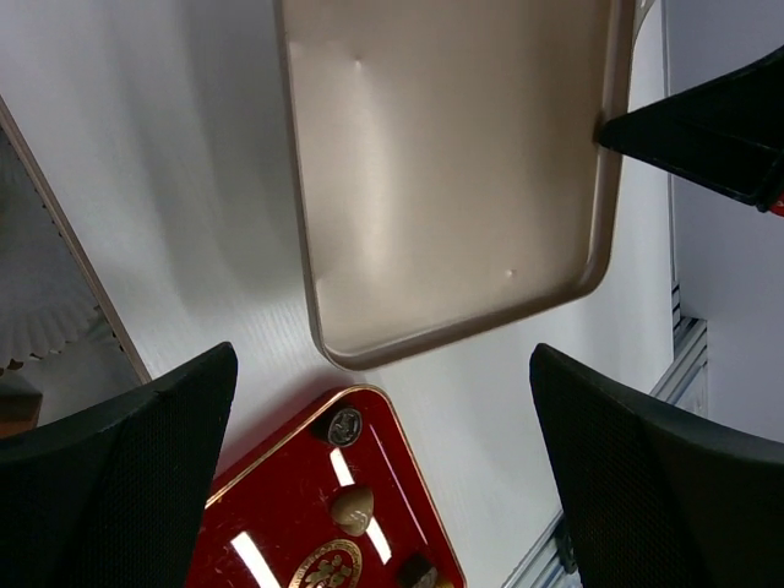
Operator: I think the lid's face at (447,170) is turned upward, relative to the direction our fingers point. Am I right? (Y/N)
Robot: Y
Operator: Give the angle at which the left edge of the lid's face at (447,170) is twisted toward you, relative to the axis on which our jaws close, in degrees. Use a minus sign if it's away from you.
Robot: 32
